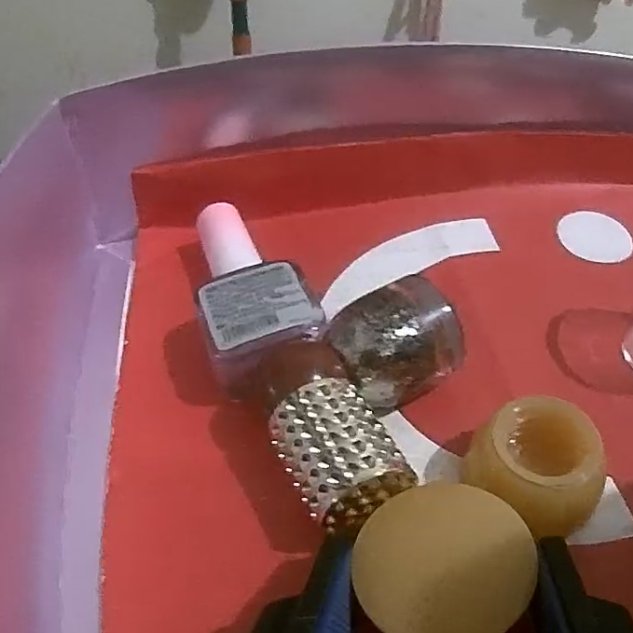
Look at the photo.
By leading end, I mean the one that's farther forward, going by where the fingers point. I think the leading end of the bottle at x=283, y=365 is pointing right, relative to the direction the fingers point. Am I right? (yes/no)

no

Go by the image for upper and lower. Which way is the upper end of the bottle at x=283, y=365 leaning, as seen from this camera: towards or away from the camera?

away

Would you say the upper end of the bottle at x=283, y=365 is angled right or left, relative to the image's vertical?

left

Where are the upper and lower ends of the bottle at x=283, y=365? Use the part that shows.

x=202, y=209 and x=372, y=519

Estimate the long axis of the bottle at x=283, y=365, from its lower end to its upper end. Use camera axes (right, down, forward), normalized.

(-0.39, -0.58, 0.72)

